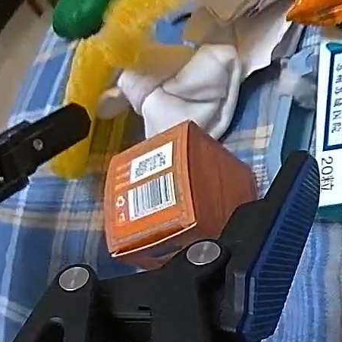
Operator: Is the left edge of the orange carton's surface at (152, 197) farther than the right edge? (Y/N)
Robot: Y
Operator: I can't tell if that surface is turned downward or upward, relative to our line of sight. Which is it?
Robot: up
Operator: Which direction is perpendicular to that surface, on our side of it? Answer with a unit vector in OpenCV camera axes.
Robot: [-0.63, -0.38, -0.68]
